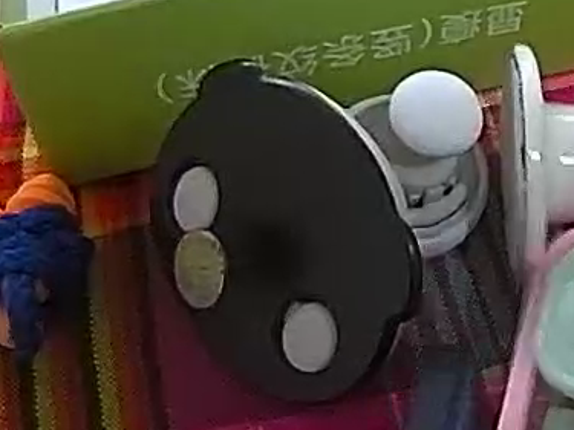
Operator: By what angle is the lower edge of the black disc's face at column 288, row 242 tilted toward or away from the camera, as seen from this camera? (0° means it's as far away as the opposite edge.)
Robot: 2 deg away from the camera
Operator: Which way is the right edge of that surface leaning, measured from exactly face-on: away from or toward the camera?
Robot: Toward the camera
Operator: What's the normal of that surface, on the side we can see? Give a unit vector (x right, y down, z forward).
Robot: (-0.60, 0.00, -0.80)
